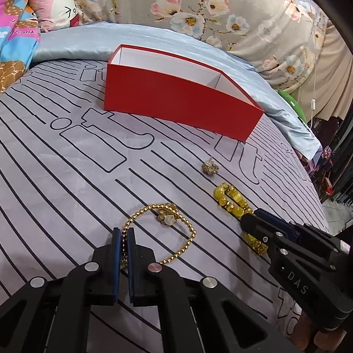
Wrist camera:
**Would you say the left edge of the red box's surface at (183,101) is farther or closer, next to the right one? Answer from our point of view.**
closer

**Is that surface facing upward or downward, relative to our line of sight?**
down

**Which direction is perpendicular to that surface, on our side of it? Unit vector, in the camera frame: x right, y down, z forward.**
x=0.10, y=0.80, z=-0.59

